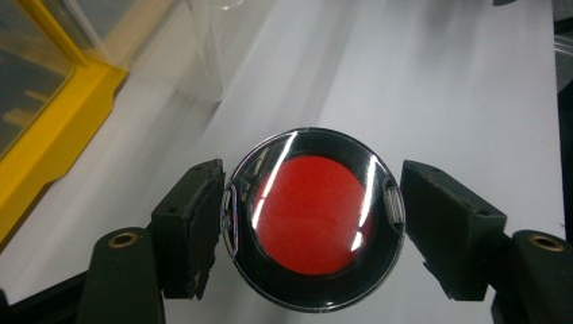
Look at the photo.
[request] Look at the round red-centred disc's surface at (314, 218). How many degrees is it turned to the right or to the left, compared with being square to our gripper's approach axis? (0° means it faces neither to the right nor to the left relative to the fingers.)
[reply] 1° to the right.
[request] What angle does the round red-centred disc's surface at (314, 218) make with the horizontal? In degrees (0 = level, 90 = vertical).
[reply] 7°.
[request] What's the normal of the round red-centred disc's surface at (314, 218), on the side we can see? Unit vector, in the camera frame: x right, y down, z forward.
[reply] [0.02, -0.30, -0.95]
